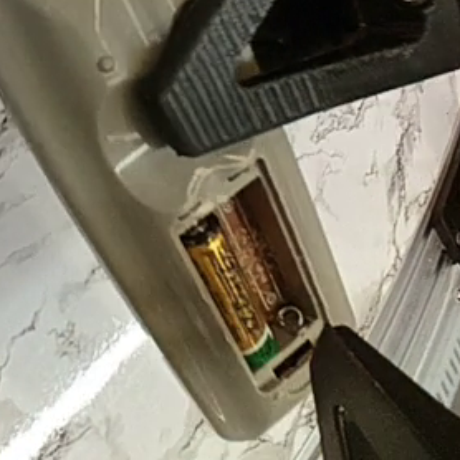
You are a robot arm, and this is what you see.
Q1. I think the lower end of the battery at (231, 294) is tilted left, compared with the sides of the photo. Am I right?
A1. No

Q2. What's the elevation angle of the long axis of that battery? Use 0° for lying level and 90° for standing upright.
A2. 17 degrees

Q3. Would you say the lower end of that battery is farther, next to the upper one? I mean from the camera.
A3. Yes

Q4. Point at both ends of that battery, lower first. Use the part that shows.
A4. (266, 365) and (195, 222)

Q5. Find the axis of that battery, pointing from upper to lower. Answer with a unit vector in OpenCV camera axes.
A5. x=0.36, y=0.76, z=0.55

